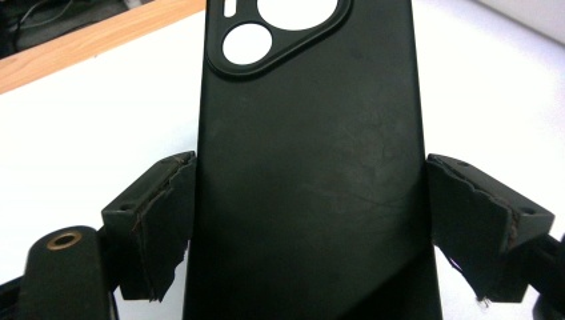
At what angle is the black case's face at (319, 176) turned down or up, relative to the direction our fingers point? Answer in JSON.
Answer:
{"direction": "up", "degrees": 27}
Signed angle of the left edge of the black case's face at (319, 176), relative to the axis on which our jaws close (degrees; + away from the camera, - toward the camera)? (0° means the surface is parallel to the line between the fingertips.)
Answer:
2
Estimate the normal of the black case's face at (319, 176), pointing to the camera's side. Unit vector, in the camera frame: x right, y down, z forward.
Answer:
x=-0.03, y=-0.16, z=-0.99
